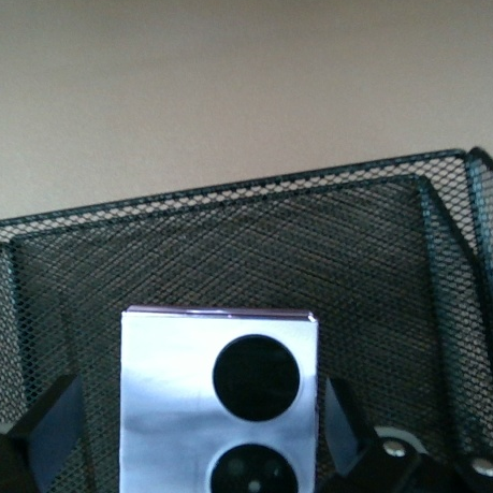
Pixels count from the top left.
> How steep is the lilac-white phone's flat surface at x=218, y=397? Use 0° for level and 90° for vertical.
0 degrees
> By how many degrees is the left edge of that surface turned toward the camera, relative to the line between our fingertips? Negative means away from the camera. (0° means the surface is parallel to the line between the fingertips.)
-6
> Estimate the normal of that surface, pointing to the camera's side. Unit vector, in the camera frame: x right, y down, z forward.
x=-0.07, y=-0.02, z=-1.00
